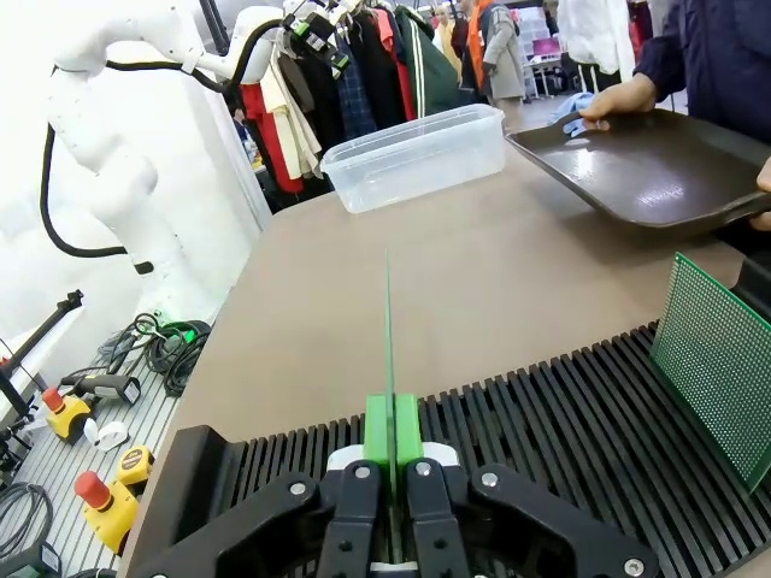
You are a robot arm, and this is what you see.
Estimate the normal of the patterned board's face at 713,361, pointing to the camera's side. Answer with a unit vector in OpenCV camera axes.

x=-1.00, y=0.09, z=-0.03

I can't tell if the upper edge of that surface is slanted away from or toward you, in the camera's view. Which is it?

Toward me.

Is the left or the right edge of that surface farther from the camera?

The left edge.

